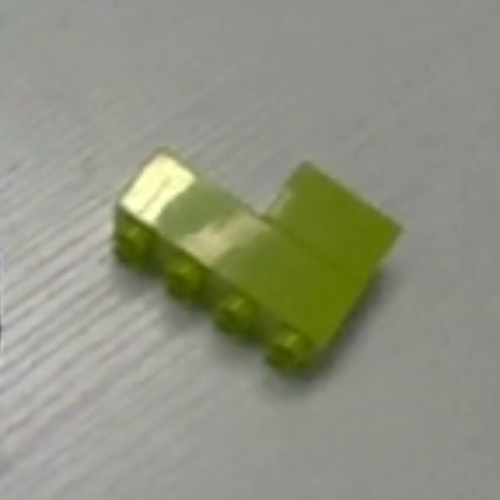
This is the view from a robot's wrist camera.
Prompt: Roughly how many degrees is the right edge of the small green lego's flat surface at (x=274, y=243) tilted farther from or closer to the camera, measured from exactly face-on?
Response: farther by 8°

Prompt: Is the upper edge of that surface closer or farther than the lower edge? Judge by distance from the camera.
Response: farther

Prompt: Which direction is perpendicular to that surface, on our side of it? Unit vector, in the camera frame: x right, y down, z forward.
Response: x=0.12, y=-0.27, z=-0.96

